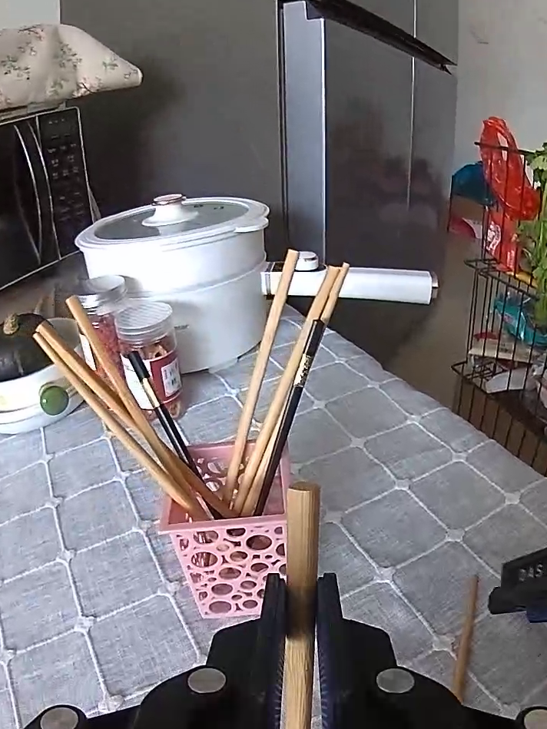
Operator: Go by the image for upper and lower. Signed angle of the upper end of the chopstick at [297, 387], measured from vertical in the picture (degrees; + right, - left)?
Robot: 20
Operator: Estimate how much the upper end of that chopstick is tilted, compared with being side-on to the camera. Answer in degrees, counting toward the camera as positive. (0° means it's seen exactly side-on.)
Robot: 8
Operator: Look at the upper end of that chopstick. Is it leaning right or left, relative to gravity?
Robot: right
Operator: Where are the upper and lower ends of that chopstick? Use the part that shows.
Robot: [343, 263] and [253, 513]
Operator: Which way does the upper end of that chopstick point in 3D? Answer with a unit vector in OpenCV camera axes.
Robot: [0.33, -0.94, -0.09]
